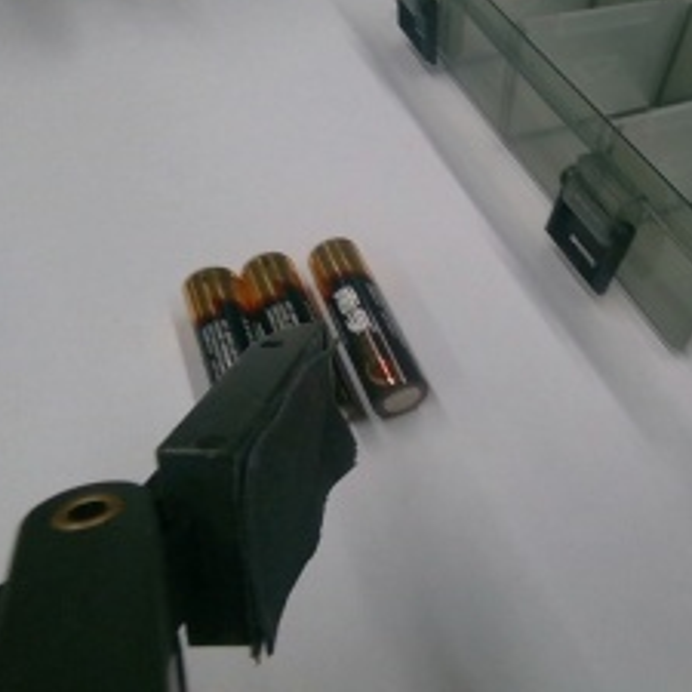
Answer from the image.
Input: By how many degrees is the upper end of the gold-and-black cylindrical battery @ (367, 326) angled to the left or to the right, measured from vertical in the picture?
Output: to the left by 25°
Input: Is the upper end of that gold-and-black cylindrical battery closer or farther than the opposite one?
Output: farther
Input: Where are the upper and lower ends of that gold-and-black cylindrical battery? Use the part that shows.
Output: (327, 241) and (406, 410)
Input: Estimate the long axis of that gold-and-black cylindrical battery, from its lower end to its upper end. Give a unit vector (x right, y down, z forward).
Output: (-0.33, -0.76, 0.56)
